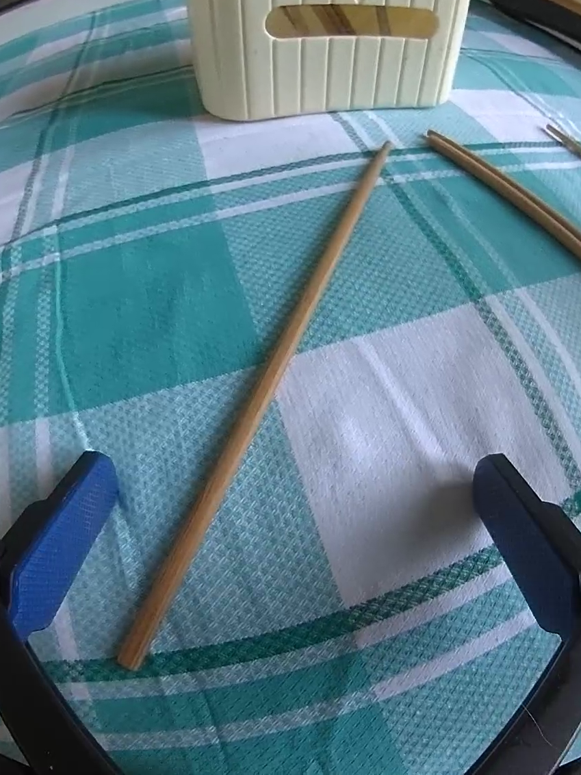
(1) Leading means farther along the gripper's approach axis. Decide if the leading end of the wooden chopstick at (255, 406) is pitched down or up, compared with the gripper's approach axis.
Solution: Up.
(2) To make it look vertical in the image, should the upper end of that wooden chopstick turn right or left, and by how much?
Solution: Turn it left by 27°.
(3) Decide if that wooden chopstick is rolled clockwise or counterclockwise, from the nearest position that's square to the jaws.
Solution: Clockwise.
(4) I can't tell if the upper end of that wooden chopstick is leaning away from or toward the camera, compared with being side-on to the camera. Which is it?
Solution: Away from the camera.
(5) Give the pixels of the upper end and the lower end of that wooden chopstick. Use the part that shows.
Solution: (388, 143) and (125, 666)
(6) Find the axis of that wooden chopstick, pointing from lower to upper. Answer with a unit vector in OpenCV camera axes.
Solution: x=0.39, y=-0.83, z=0.41
